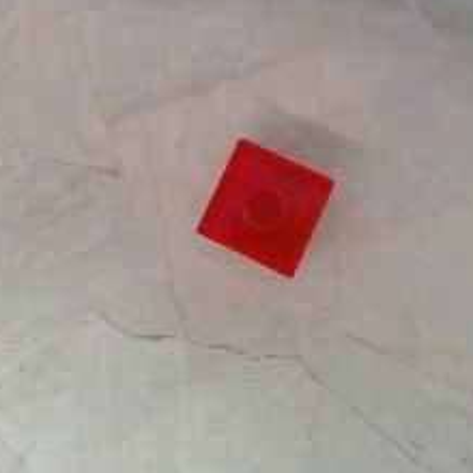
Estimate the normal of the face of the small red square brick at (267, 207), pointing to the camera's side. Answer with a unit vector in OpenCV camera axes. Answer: (-0.05, 0.00, -1.00)
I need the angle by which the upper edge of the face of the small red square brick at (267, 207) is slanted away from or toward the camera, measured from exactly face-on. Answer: 2 deg away from the camera
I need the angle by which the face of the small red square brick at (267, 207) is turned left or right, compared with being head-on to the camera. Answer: 1 deg left
